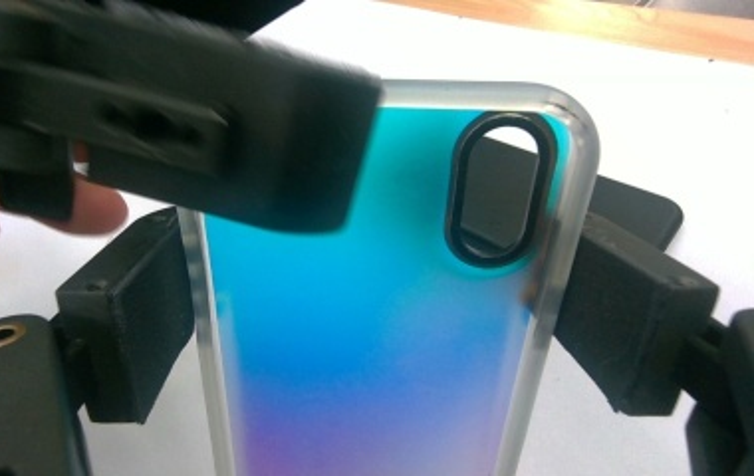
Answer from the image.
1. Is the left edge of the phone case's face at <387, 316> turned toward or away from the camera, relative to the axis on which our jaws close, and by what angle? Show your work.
Normal (right, down, forward): [0.07, 0.38, -0.92]
Line between the fingertips: [0.99, 0.01, 0.11]
Result: Away by 2°.
